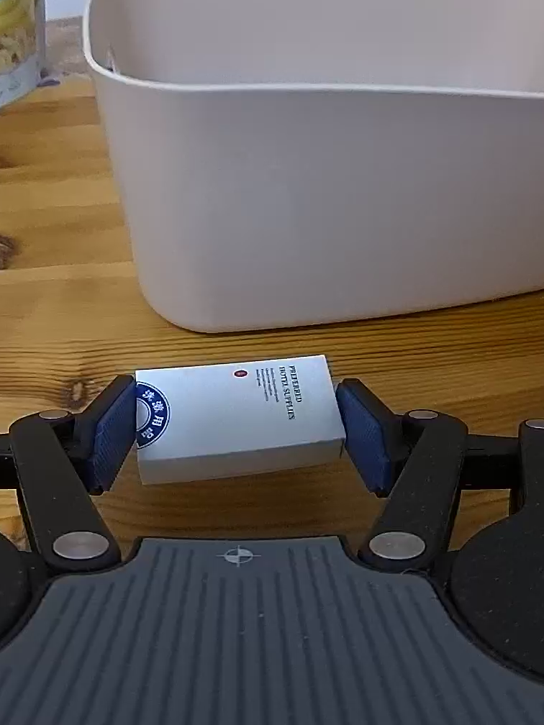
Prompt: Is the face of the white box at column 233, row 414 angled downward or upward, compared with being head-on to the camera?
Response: Up

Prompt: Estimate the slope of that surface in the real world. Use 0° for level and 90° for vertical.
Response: 8°

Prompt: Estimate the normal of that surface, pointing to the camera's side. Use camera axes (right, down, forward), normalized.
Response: x=0.05, y=-0.47, z=-0.88

